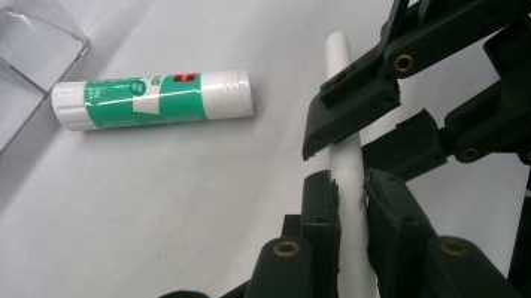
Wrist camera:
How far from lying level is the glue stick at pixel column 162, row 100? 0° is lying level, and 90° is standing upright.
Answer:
0°.
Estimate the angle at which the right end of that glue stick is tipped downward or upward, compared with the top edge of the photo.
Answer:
Upward by 5°.
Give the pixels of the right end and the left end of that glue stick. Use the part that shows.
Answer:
column 250, row 92 and column 54, row 109
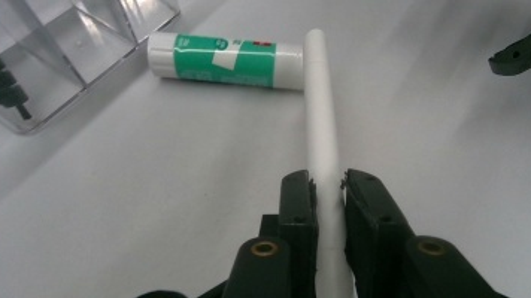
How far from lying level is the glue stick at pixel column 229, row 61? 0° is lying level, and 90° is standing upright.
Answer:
0°.
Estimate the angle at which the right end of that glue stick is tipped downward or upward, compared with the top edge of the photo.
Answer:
Downward by 5°.
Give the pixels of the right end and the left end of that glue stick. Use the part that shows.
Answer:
column 304, row 68 and column 148, row 54
